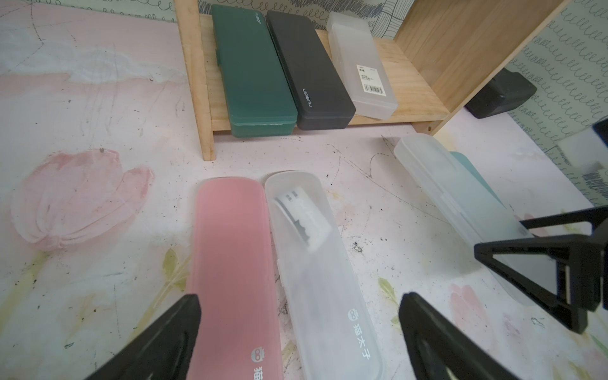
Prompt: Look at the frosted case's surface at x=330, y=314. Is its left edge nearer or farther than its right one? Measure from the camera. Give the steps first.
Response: Normal (right, down, forward): (0.22, -0.52, -0.83)
Result: nearer

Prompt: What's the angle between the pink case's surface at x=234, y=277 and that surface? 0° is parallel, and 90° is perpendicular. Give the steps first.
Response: Normal (right, down, forward): (0.27, -0.52, -0.81)
Other normal: (0.22, -0.52, -0.83)
Result: 3°

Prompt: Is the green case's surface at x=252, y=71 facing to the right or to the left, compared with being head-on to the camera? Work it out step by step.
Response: Normal (right, down, forward): (0.25, -0.48, -0.84)
Result: to the right

